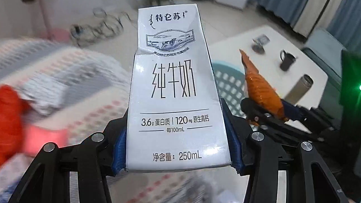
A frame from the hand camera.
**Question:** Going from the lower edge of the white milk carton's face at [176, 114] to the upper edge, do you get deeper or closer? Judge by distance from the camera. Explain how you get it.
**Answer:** Normal (right, down, forward): (-0.02, -0.43, -0.90)
Result: Deeper.

